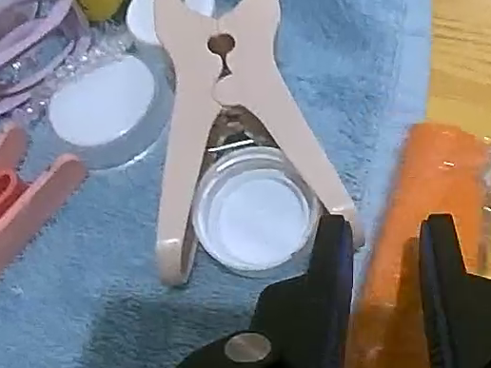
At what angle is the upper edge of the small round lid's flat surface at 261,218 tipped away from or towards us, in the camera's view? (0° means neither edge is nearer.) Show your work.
Normal (right, down, forward): x=-0.18, y=-0.36, z=-0.92
Result: 18° away
